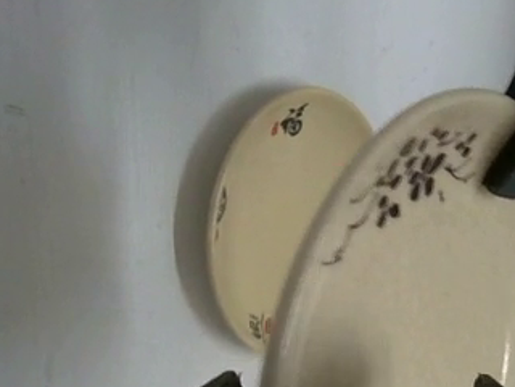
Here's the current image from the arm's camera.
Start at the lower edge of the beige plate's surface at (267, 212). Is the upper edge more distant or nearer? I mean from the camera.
Nearer
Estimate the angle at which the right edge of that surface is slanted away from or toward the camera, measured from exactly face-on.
Away by 47°
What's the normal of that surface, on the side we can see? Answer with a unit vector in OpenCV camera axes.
x=0.71, y=0.11, z=-0.69
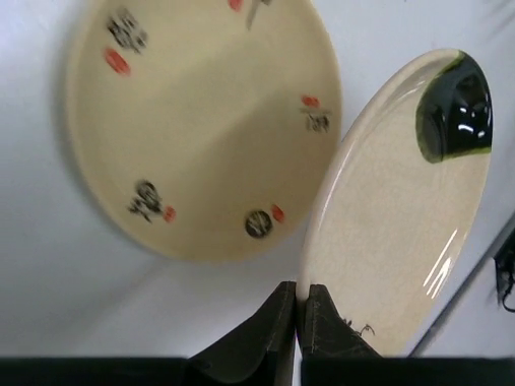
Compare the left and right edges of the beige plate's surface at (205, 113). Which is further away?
Right
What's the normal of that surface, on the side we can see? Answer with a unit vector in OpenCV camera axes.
x=0.57, y=0.20, z=-0.80
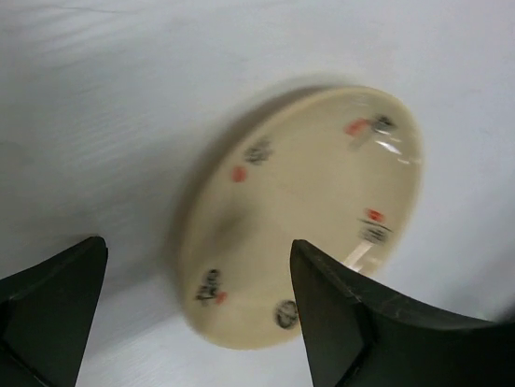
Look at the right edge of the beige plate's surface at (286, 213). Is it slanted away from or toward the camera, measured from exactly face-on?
Away
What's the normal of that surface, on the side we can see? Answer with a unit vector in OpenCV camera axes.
x=0.56, y=0.44, z=-0.70
